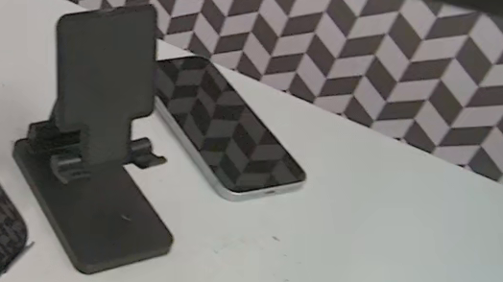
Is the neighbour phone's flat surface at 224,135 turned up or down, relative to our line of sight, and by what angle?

49 degrees up

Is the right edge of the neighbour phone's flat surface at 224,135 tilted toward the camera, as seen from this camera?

nope

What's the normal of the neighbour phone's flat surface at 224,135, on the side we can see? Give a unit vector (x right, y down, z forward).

[0.32, -0.72, -0.62]

